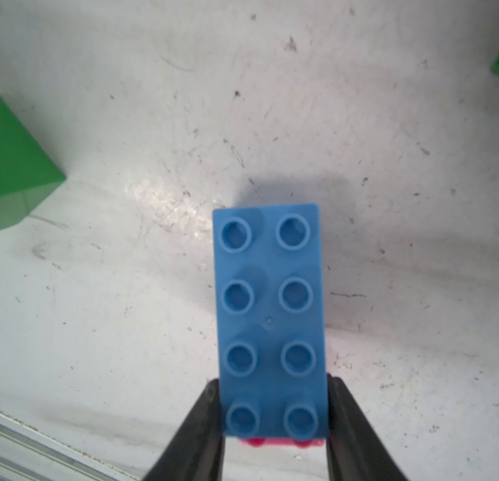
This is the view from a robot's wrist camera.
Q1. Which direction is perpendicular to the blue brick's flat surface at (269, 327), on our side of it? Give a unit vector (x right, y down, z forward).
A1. (-0.15, -0.01, -0.99)

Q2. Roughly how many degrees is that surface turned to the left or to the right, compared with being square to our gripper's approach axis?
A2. 3° left

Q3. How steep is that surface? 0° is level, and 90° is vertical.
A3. 22°

